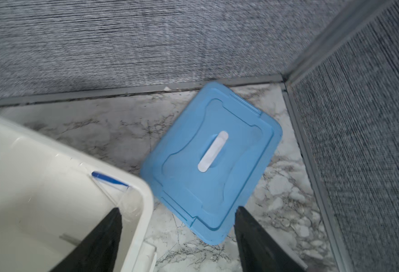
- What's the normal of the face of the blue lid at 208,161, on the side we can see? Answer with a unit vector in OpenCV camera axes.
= x=0.14, y=-0.28, z=-0.95
